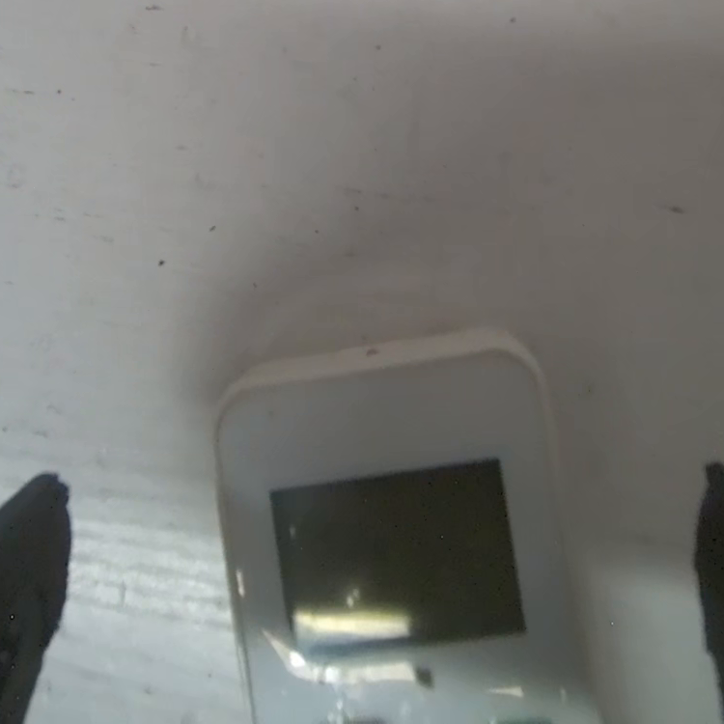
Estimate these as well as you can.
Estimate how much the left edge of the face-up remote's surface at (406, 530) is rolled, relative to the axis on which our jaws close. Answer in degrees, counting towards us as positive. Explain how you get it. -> Normal (right, down, forward): (-0.12, 0.25, -0.96)
Line between the fingertips: (1.00, 0.00, -0.03)
Result: -6
